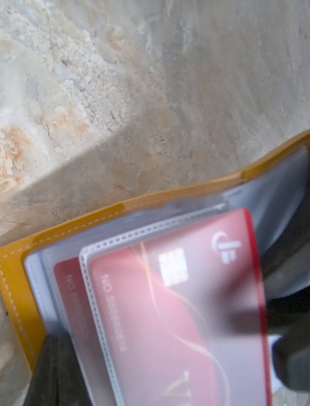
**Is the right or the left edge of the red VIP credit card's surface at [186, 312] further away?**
right

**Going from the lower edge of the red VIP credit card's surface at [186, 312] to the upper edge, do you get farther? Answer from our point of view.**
no

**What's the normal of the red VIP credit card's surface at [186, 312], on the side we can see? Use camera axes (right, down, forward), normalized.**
(0.41, 0.10, -0.91)

